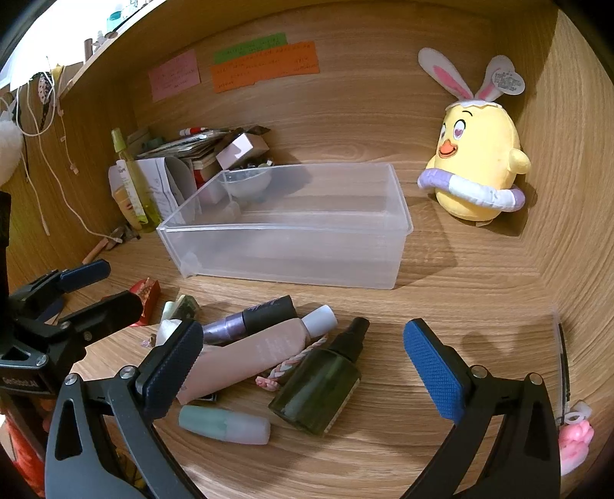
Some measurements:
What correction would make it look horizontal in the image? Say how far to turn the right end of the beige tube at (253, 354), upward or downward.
turn it 26 degrees downward
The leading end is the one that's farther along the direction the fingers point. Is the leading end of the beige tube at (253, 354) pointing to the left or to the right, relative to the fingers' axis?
to the right
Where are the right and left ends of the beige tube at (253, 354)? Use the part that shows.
(332, 311) and (173, 390)
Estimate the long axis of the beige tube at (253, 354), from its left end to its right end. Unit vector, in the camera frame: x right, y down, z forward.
x=0.85, y=-0.40, z=0.34
